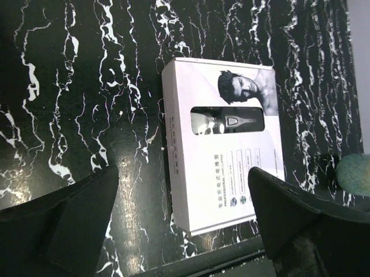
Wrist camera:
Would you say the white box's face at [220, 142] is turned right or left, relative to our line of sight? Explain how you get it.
Normal (right, down, forward): (0.43, -0.07, -0.90)
Result: right
